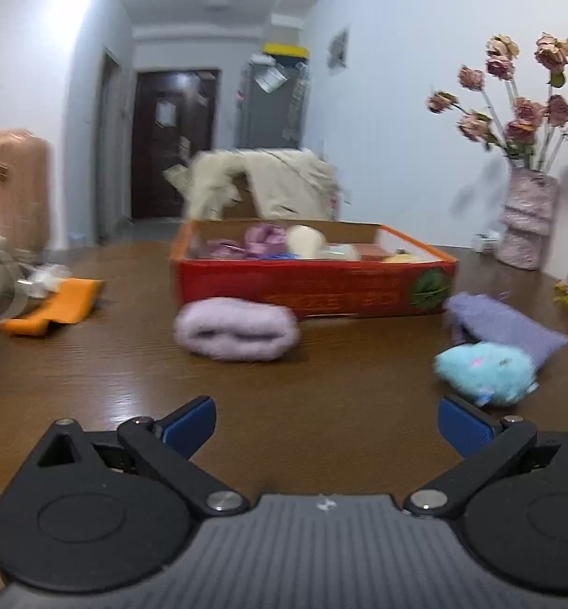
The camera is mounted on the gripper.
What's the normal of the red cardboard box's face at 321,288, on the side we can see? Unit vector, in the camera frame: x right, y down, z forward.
x=0.16, y=0.46, z=-0.87
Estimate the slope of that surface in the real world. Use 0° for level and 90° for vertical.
87°.
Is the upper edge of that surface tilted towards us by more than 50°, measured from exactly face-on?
No.
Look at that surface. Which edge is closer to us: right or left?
Left.
